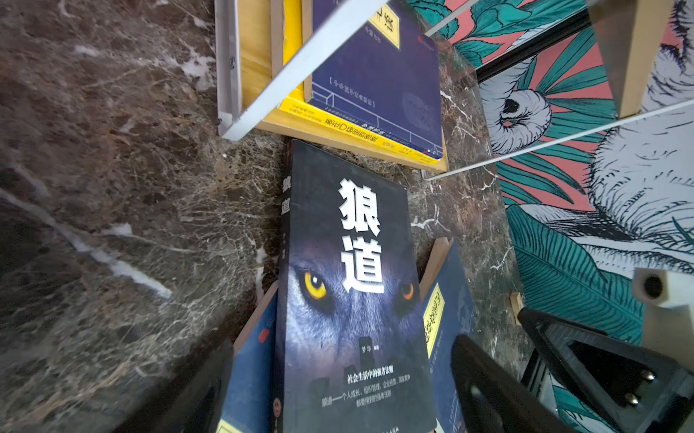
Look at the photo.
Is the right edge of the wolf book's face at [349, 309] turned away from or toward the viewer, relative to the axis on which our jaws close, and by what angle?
39° away

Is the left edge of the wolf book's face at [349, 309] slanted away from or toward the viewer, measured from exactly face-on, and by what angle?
42° toward

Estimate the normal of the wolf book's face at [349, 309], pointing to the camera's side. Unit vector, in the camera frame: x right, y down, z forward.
[0.66, -0.31, -0.68]

